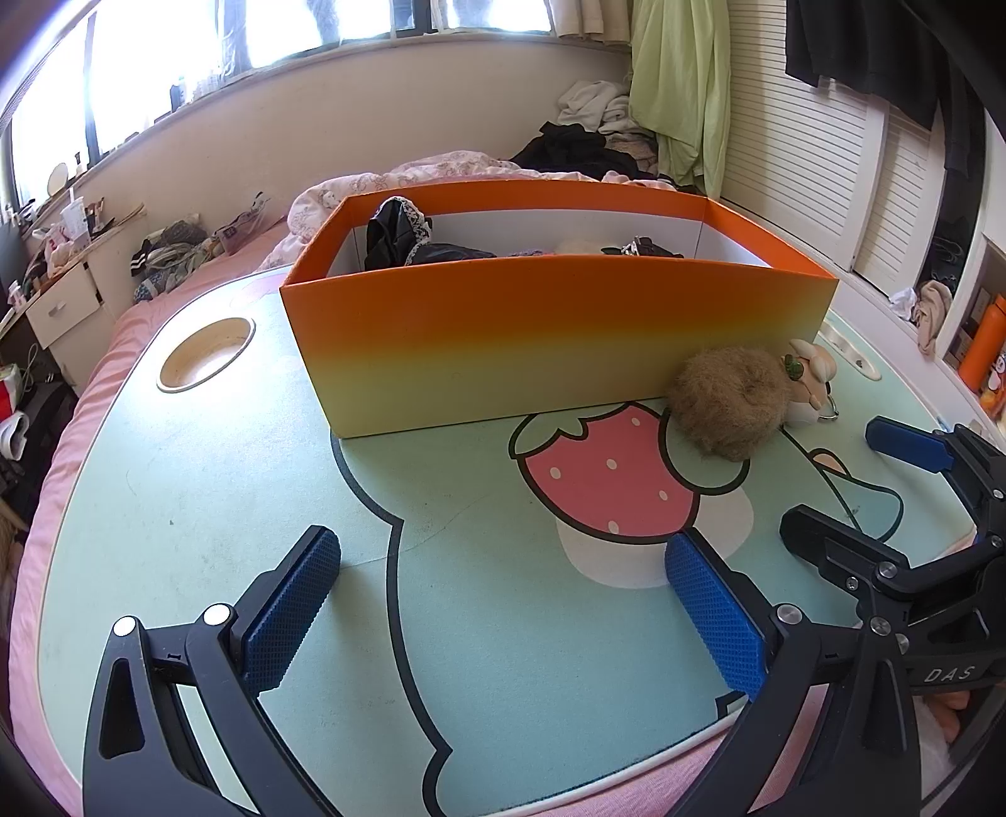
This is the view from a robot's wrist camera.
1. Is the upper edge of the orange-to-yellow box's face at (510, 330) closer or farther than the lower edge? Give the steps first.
Normal (right, down, forward): x=0.16, y=0.72, z=-0.68
Result: Closer.
